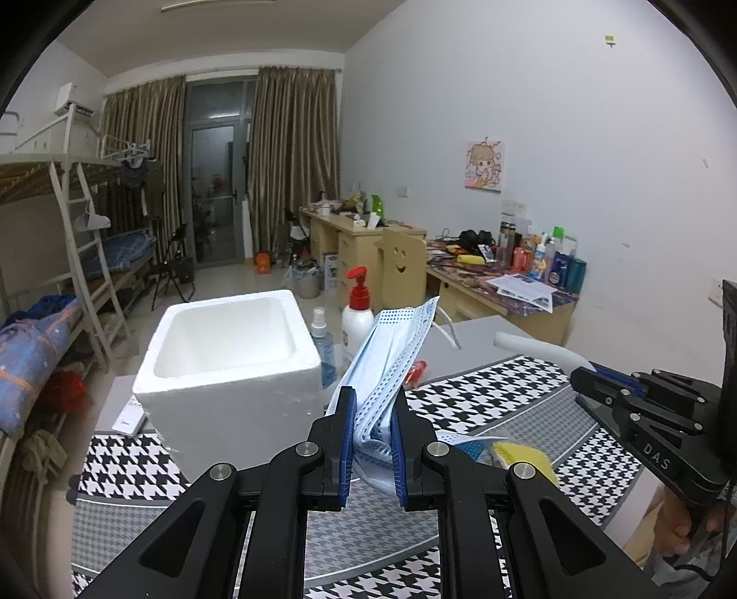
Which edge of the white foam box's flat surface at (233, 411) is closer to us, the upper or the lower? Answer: upper
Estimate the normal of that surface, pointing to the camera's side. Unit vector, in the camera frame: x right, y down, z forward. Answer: (0.39, 0.38, -0.84)
